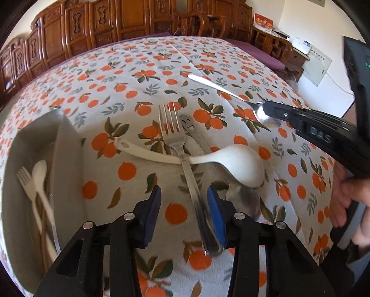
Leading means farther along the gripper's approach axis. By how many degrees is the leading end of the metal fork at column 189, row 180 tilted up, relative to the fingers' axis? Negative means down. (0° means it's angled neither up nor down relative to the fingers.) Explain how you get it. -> Ends: upper column 163, row 104; lower column 217, row 255
Axis, lower to upper (right, down, forward): x=-0.31, y=-0.81, z=0.49
Fingers: x=-0.01, y=-0.23, z=0.97
Result: 45
